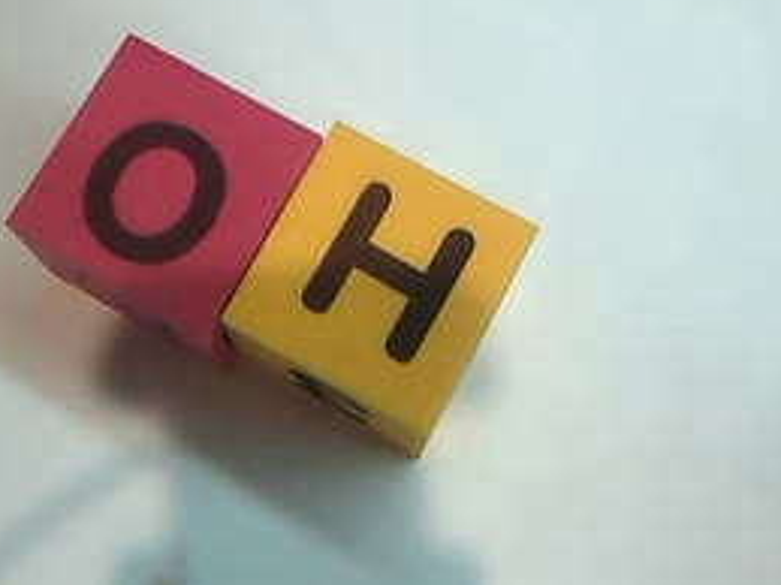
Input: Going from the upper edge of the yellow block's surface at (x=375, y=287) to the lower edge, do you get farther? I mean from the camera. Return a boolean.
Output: false
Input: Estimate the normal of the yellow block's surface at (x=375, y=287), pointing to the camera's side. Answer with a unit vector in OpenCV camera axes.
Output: x=0.03, y=-0.20, z=-0.98
